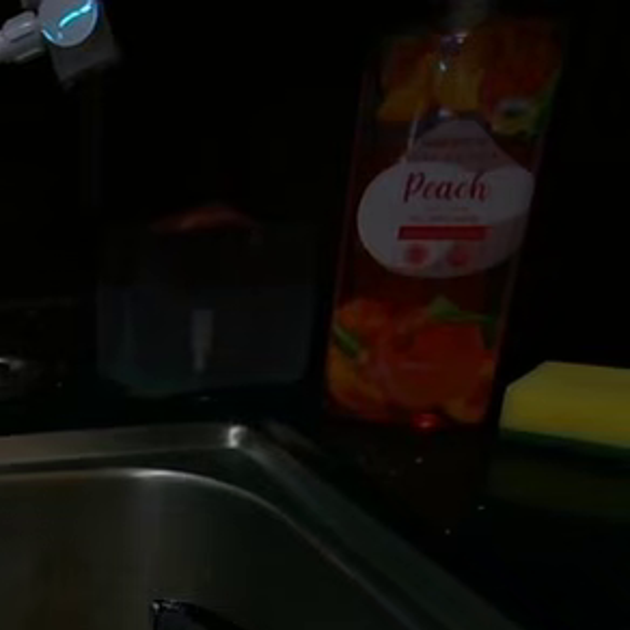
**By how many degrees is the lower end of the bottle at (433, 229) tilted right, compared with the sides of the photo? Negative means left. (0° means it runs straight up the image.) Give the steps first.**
Ends: lower (399, 426); upper (474, 0)
Result: -10

